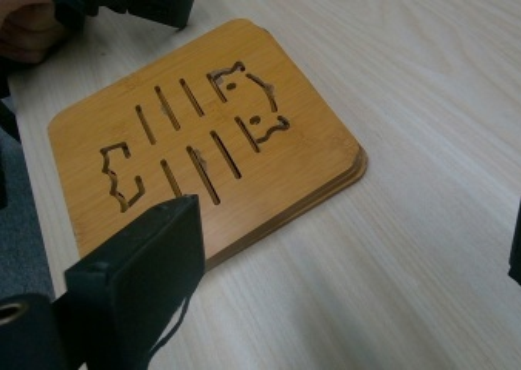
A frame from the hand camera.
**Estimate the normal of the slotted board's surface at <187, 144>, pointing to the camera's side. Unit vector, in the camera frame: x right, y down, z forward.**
(-0.30, -0.45, -0.84)

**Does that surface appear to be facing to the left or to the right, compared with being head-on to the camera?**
to the left

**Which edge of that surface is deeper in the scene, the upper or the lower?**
the upper edge

